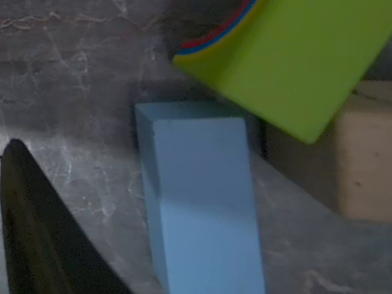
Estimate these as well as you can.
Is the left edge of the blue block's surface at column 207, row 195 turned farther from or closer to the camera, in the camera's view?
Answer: closer
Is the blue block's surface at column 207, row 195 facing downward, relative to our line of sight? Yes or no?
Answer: yes
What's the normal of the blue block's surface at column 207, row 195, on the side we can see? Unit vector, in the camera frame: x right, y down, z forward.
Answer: x=0.34, y=0.39, z=-0.86
